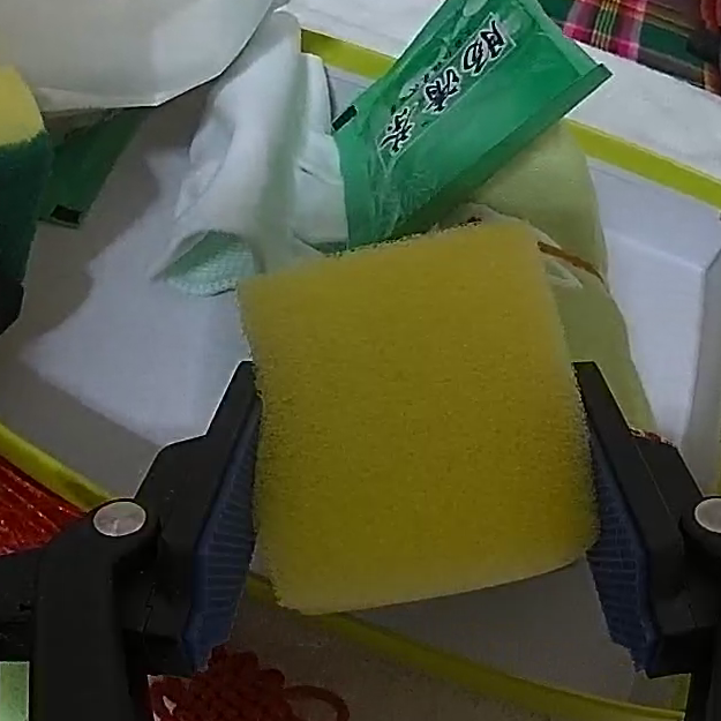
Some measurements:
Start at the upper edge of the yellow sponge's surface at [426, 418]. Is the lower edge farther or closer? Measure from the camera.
closer

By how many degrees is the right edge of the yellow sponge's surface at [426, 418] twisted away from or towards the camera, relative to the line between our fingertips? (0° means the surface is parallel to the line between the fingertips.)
8° towards the camera

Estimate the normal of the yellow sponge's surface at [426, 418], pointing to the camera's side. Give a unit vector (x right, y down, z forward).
(-0.19, -0.38, -0.90)

